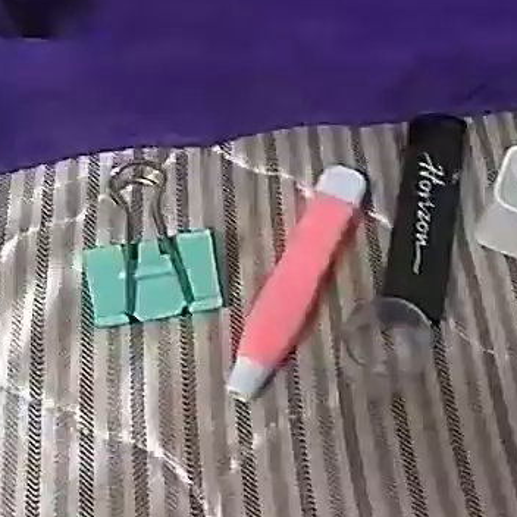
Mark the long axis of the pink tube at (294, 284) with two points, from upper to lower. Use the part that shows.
(351, 168) and (236, 399)

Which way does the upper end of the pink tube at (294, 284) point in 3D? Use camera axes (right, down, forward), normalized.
(0.42, -0.81, 0.41)

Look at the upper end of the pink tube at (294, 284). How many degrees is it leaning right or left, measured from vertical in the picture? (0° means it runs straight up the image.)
Right by 27 degrees

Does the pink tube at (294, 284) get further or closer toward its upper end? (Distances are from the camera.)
Further

